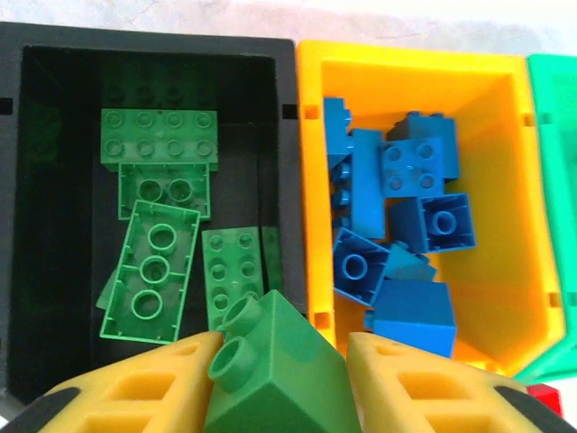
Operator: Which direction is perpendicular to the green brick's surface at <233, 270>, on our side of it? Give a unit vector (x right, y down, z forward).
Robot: (0.11, -0.16, -0.98)
